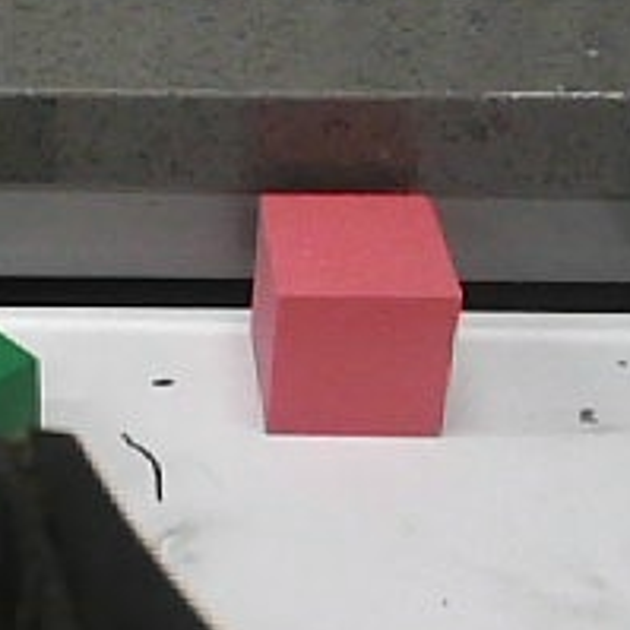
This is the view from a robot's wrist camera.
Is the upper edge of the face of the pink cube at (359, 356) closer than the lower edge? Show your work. Normal (right, down, forward): [0.10, 0.62, -0.78]
Result: Yes
